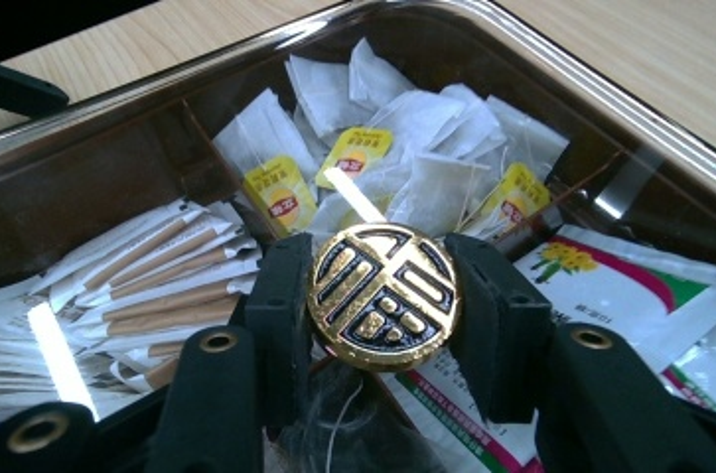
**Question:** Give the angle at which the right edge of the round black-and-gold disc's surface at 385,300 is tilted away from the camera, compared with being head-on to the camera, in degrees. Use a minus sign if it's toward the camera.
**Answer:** 0

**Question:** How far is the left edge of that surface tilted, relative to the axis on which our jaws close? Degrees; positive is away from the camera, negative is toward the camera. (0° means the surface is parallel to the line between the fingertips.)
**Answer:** 5

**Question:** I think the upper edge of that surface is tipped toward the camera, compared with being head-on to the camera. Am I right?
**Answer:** no

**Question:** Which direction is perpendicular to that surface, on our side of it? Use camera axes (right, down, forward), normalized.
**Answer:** [-0.05, -0.56, -0.83]

